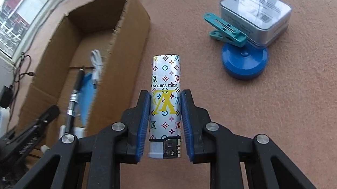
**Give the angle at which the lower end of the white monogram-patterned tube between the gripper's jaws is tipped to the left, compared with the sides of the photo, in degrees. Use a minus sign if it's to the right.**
2

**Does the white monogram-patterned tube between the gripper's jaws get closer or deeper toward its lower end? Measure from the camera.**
Closer.

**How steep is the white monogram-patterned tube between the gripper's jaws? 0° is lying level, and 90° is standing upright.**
5°.

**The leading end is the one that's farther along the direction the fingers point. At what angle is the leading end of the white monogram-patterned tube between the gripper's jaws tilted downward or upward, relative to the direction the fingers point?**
45° up.

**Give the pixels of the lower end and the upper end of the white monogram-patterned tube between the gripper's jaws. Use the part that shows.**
(164, 158) and (167, 54)

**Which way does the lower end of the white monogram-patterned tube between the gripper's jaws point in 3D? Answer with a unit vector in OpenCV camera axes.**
x=-0.02, y=0.96, z=-0.26

